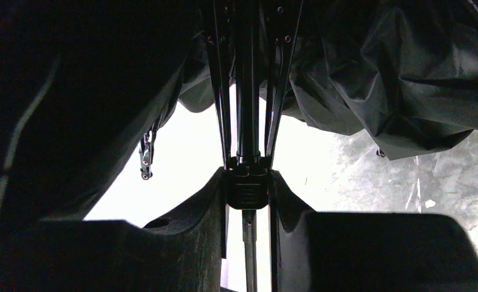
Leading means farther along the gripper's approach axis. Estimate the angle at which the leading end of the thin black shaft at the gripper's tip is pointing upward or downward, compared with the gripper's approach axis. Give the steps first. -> Ends: upper (246, 0); lower (249, 163)
Axis, lower to upper (right, down, forward): (-0.03, -0.98, -0.21)
Fingers: (0.06, -0.77, 0.64)
Result: 52 deg upward.
